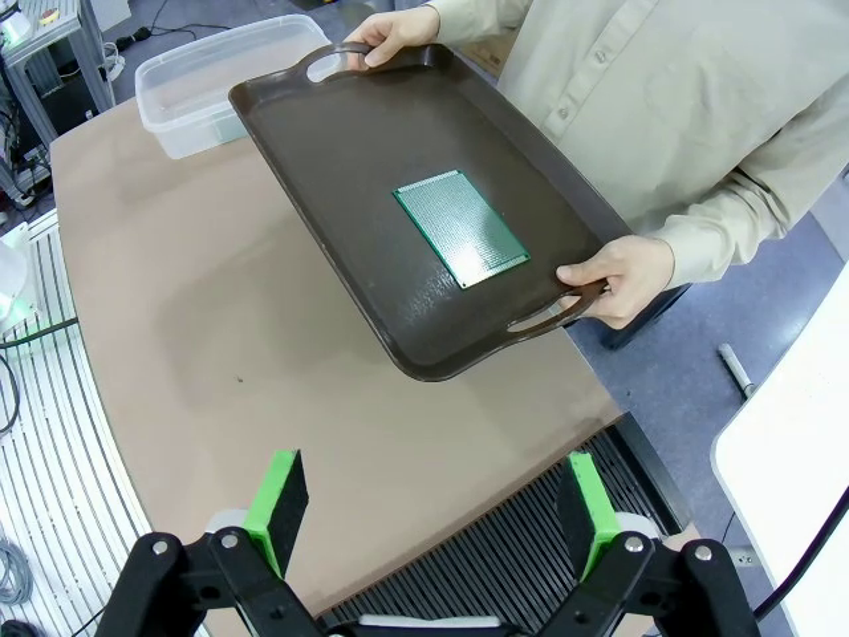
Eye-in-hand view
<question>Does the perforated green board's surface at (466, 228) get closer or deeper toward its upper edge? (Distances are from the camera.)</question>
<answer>Deeper</answer>
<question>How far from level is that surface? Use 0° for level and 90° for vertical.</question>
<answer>4 degrees</answer>
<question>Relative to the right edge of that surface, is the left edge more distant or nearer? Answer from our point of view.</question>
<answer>Nearer</answer>
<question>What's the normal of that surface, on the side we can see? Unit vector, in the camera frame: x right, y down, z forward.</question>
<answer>[0.16, -0.45, -0.88]</answer>
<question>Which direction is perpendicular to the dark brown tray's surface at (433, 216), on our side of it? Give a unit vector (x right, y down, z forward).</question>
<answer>[0.17, -0.45, -0.88]</answer>
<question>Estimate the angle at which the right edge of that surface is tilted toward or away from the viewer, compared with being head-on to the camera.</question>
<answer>13 degrees away from the viewer</answer>
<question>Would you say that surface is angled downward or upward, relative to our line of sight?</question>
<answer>Upward</answer>
